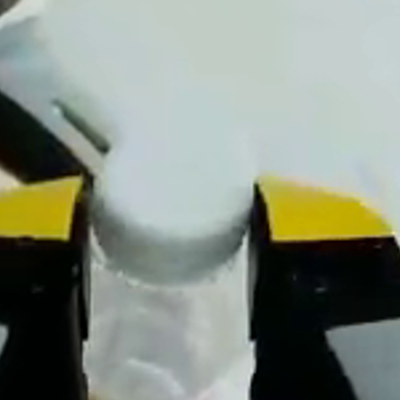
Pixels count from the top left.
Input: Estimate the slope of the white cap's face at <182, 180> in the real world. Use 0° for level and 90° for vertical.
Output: 7 degrees
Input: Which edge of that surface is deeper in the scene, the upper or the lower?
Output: Upper
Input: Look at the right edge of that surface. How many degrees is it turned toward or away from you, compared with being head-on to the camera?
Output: 7 degrees away
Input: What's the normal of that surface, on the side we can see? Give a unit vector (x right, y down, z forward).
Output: [0.12, -0.57, -0.81]
